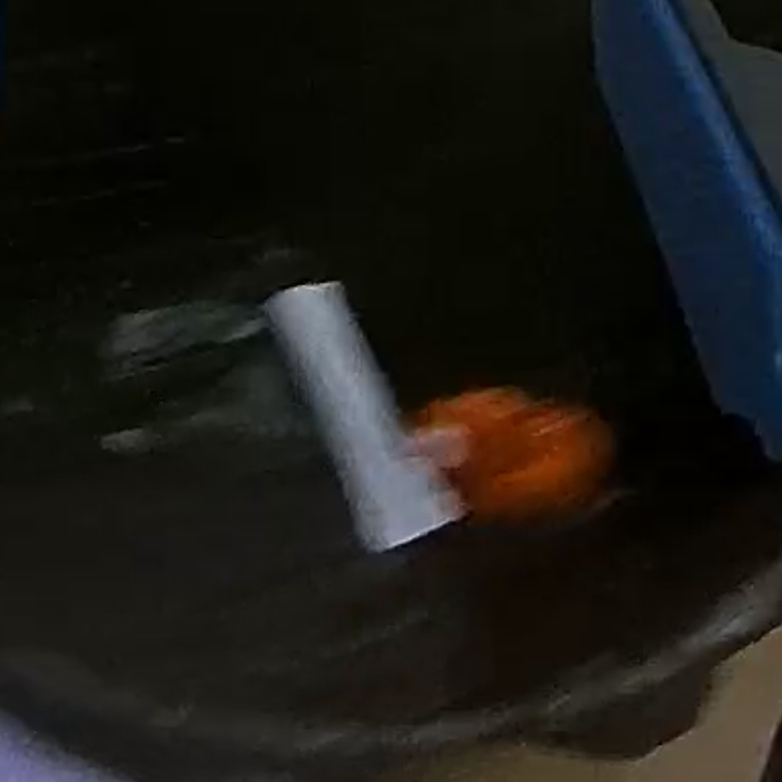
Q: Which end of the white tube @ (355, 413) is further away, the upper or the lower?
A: upper
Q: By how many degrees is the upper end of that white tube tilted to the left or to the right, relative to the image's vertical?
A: left by 25 degrees
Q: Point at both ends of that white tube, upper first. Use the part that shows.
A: (297, 285) and (415, 540)
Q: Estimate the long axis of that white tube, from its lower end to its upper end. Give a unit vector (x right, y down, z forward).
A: (-0.36, -0.78, 0.51)
